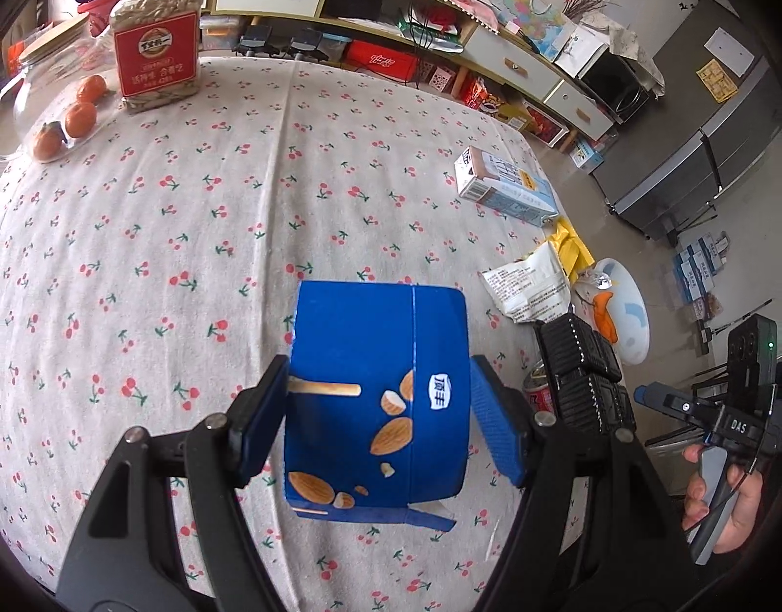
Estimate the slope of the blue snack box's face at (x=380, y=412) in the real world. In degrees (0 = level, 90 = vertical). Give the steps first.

Normal (right, down, forward): [0.10, -0.34, -0.93]
Up: [0.39, -0.34, -0.85]
Result: 17 deg

